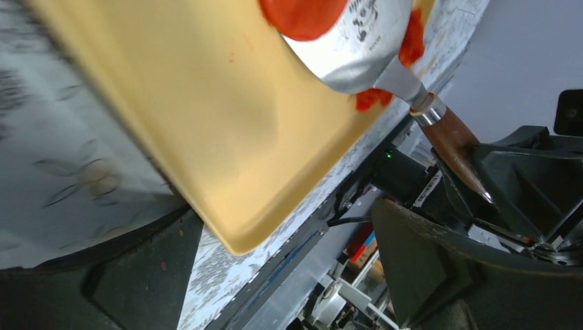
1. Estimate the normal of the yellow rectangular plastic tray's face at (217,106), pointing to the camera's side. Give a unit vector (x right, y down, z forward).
[0.75, 0.54, -0.39]
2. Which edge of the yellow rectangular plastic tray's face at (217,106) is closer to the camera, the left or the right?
left
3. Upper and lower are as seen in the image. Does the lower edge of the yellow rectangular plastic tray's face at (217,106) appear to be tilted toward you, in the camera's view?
no
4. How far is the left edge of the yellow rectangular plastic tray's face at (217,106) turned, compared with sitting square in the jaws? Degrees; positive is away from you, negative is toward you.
-49
